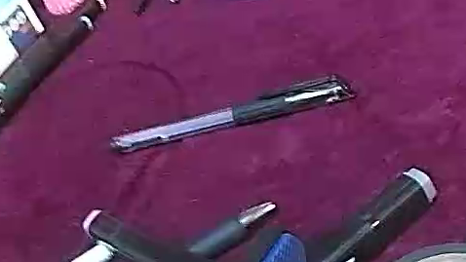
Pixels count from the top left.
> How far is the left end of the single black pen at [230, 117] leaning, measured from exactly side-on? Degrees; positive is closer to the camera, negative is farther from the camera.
-26
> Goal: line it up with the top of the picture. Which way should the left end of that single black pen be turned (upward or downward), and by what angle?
Turn it 15 degrees upward.
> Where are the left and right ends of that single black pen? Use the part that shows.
[112, 149] and [351, 85]
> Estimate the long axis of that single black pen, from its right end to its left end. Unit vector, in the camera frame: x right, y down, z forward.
[-0.88, 0.23, 0.42]
